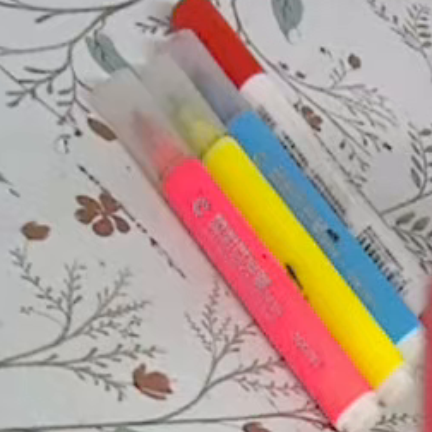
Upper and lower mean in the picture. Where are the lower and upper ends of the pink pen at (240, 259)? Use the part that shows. (362, 423) and (103, 76)
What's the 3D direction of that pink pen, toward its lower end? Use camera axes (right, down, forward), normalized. [0.52, 0.64, -0.56]
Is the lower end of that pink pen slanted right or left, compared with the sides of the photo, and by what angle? 37 degrees right.
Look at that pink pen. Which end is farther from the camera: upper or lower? Upper.
